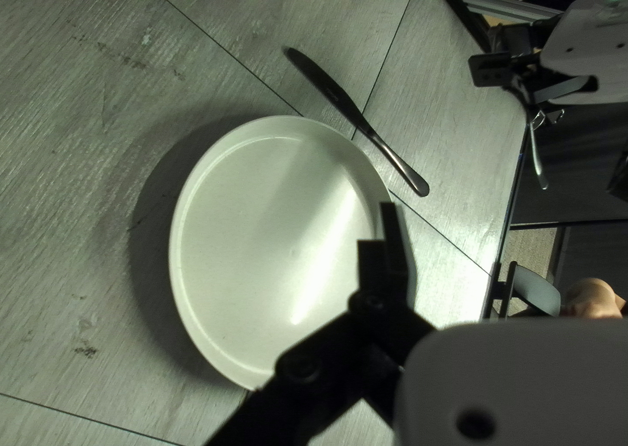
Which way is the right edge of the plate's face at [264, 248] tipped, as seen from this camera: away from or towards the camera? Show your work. Normal (right, down, forward): x=0.59, y=-0.09, z=-0.80
Result: away
